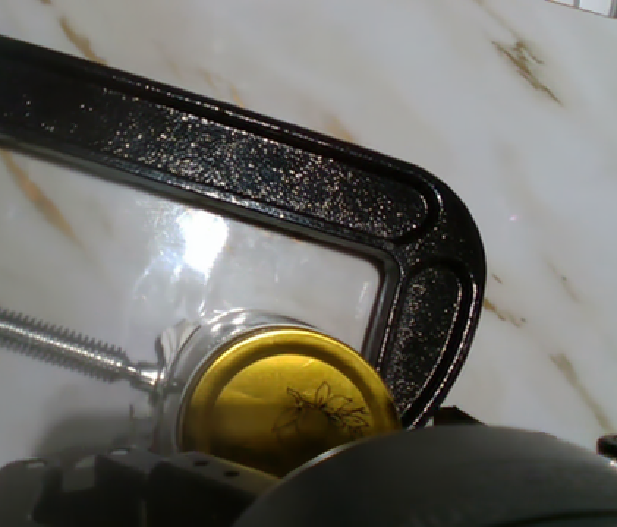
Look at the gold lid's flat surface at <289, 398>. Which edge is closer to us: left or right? The left edge
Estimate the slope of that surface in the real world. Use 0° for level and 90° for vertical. 3 deg
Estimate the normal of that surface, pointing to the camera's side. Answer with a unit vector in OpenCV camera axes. x=0.23, y=-0.04, z=-0.97
